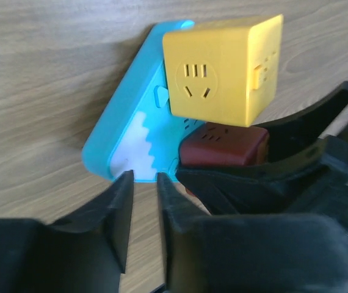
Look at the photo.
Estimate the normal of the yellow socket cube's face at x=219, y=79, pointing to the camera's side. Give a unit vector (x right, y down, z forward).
(-0.59, 0.48, -0.66)

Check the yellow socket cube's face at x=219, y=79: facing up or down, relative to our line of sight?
down

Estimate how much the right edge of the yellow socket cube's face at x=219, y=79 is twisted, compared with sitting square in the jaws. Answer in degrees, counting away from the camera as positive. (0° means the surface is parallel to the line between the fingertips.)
-40

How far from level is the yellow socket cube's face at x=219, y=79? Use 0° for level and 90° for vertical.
71 deg

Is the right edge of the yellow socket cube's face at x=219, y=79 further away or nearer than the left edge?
nearer

